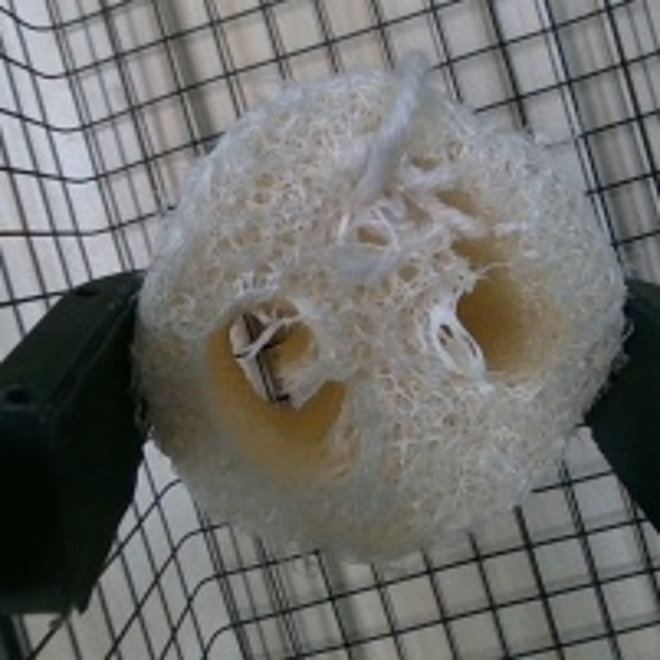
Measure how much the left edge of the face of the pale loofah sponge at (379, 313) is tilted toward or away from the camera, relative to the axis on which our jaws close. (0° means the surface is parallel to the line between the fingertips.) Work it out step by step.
Normal (right, down, forward): [0.08, 0.25, -0.96]
Line between the fingertips: [1.00, 0.00, 0.05]
Result: 2 degrees toward the camera
